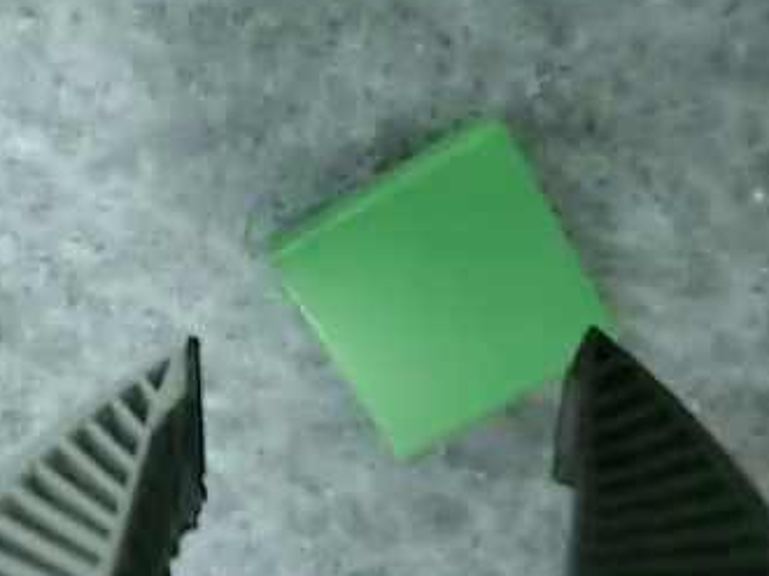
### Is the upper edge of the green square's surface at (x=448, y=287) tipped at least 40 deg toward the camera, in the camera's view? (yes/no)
No

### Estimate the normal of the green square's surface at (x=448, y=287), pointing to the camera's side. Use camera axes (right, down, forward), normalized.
x=0.09, y=0.32, z=-0.94

